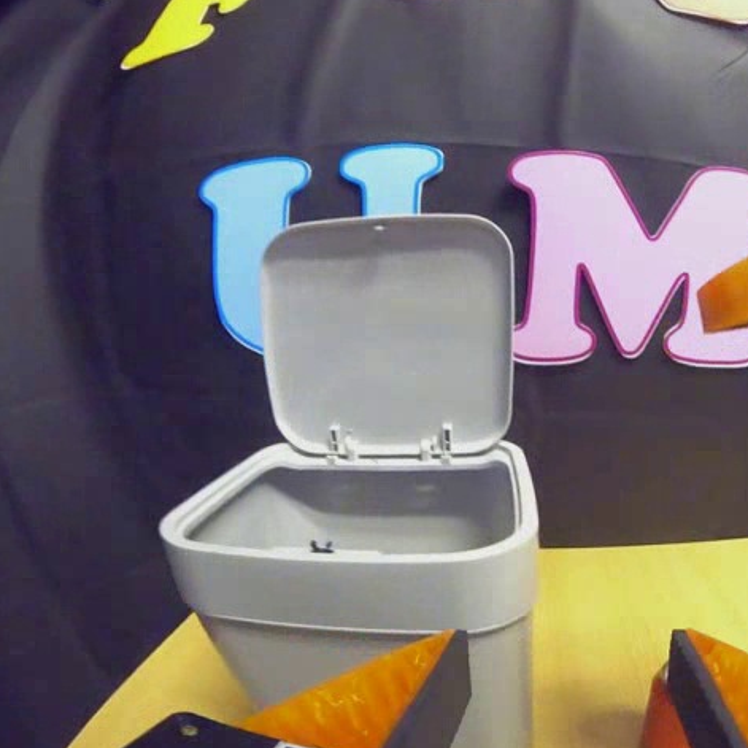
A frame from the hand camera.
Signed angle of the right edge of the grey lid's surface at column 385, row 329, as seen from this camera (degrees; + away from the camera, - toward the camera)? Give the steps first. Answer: Normal (right, down, forward): (-0.15, 0.23, -0.96)
Result: -7
